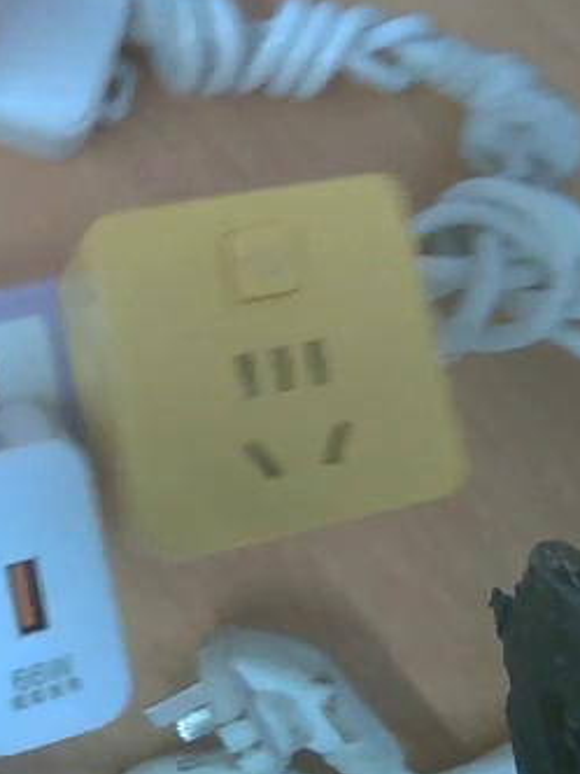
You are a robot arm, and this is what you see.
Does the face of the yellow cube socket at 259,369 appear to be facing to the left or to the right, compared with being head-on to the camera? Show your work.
Normal (right, down, forward): (0.32, -0.01, -0.95)
Result: right
